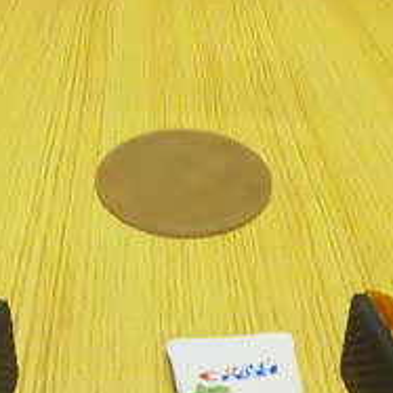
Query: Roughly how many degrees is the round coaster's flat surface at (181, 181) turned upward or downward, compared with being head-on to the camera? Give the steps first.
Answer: Normal (right, down, forward): x=0.06, y=-0.73, z=-0.69
Result: up by 48°
